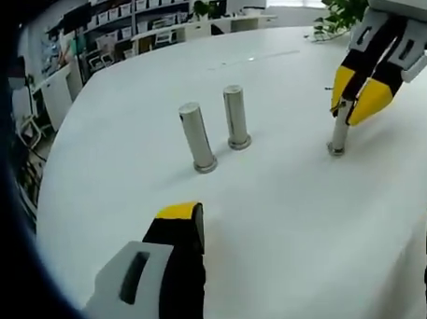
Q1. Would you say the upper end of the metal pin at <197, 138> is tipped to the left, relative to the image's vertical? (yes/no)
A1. yes

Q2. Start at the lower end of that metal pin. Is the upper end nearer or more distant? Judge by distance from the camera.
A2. nearer

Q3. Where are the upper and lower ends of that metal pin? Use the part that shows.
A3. <188, 103> and <208, 172>

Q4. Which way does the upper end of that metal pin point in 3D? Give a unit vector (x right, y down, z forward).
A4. x=-0.21, y=-0.73, z=-0.65

